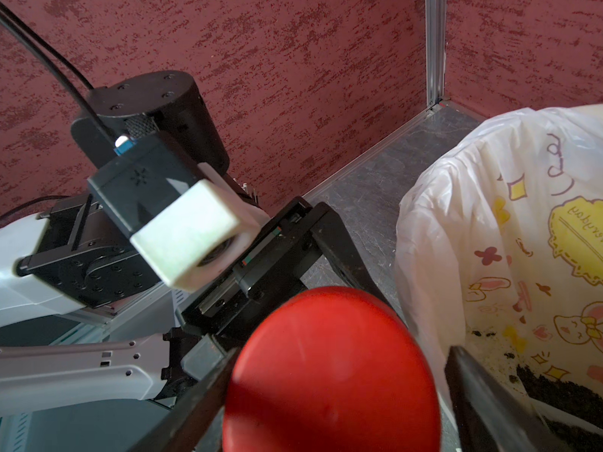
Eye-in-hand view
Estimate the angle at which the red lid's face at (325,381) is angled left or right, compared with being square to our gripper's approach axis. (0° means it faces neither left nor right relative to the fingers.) Left by 3°.
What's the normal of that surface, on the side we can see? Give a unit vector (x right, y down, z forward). [-0.19, -0.29, -0.94]
